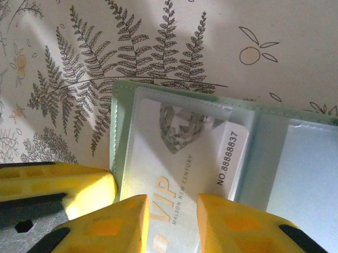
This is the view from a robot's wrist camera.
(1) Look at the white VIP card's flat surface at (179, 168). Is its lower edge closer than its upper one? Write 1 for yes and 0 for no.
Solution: 0
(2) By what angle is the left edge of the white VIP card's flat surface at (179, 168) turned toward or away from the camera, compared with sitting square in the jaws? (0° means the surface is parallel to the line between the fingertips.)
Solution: 33 degrees away from the camera
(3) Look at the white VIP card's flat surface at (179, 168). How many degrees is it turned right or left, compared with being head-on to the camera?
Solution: 32 degrees left
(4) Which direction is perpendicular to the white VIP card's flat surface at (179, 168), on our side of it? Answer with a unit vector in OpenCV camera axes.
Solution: (-0.55, 0.09, -0.83)
